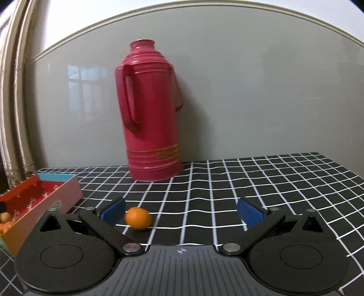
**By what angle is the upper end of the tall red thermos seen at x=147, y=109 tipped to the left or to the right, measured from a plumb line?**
To the right by 2°.

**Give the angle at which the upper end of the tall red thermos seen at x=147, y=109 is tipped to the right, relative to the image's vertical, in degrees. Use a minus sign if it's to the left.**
-5

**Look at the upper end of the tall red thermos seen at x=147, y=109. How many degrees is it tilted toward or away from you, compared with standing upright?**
0°.

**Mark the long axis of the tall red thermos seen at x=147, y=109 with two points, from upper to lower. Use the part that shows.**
x=143, y=38 and x=155, y=181

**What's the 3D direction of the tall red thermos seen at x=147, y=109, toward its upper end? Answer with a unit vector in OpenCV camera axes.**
[-0.06, -0.96, -0.26]

